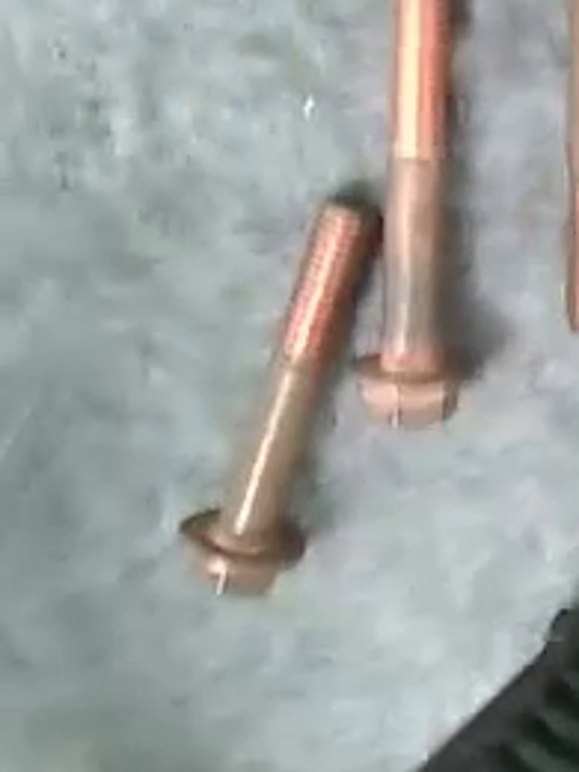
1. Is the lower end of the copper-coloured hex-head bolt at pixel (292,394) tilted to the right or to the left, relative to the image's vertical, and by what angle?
18° left.
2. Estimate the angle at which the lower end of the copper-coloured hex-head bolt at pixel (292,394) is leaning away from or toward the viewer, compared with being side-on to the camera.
25° away.
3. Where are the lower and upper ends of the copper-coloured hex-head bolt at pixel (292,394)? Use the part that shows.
(226,593) and (354,205)
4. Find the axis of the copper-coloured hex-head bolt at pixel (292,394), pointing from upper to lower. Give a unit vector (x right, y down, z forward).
[-0.25, 0.88, 0.41]
